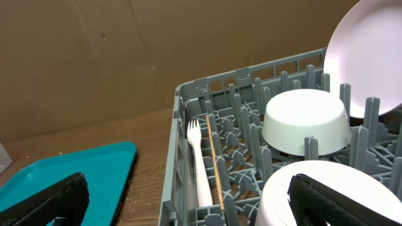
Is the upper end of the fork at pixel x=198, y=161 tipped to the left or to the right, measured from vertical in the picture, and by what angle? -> left by 10 degrees
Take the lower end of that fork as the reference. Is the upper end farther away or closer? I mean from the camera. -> farther away
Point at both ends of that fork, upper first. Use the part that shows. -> x=191, y=120 and x=206, y=206
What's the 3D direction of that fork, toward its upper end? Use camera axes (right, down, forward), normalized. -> (-0.17, -0.80, 0.57)
